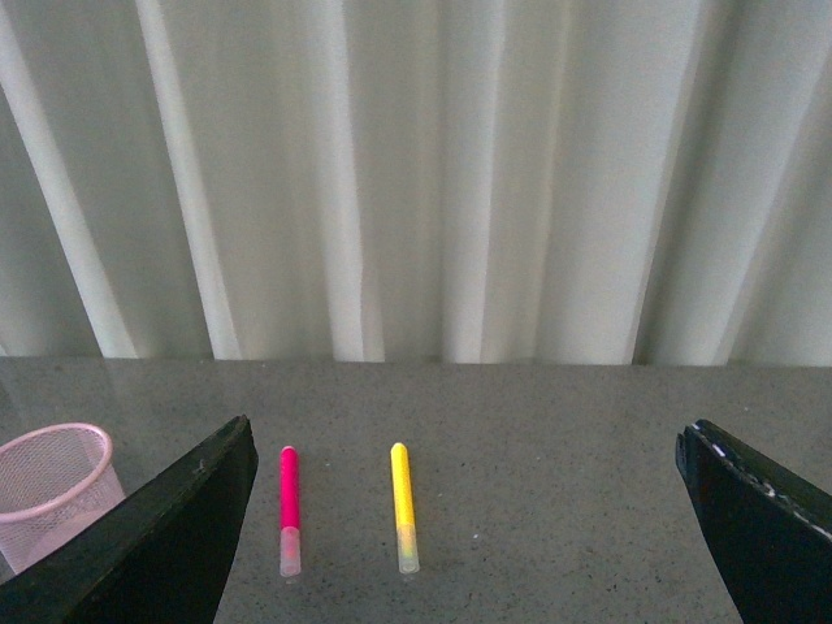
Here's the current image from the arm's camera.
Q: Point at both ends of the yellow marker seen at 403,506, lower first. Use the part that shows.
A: 410,573 and 397,443
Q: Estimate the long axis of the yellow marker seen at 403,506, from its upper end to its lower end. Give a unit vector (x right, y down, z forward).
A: x=0.10, y=0.52, z=-0.85
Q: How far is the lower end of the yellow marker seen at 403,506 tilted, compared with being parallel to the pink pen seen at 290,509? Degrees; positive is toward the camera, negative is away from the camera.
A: 0
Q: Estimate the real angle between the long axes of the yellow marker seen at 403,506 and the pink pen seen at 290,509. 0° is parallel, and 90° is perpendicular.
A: 6 degrees.
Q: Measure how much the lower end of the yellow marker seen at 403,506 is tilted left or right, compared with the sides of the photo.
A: 6 degrees right.
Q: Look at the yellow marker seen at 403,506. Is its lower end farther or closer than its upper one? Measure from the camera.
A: Closer.
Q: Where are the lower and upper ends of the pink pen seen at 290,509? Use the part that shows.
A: 290,576 and 289,446
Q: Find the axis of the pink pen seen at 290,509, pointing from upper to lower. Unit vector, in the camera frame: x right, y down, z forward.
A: x=0.20, y=0.50, z=-0.84
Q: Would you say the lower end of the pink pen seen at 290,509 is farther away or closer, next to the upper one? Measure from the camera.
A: Closer.
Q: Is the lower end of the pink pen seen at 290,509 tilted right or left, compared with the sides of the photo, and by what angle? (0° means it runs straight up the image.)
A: 0 degrees.
